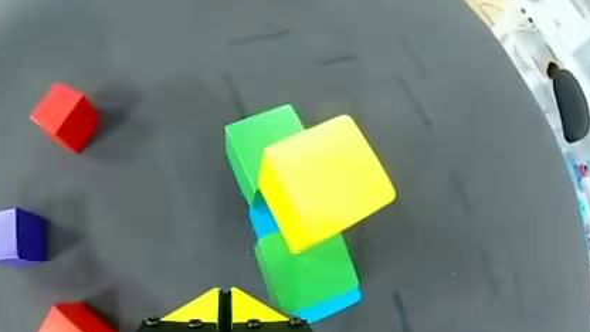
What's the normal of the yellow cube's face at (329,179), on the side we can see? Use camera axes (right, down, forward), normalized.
[0.18, -0.35, -0.92]
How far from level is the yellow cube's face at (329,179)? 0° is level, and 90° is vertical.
1°
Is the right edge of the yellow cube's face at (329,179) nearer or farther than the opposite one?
Farther
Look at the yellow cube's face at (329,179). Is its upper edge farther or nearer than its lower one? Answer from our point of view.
Farther
